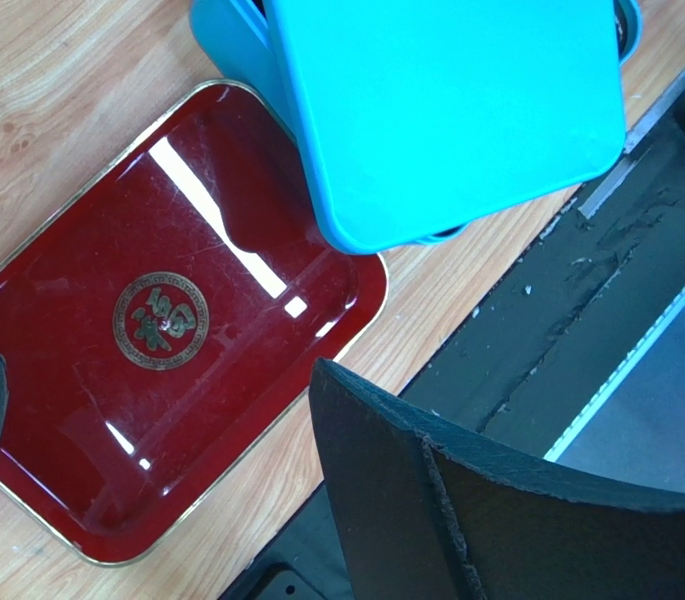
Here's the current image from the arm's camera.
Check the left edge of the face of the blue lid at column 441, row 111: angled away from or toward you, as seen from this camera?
Toward
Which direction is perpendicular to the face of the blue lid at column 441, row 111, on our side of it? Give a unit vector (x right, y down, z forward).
[0.47, 0.09, -0.88]
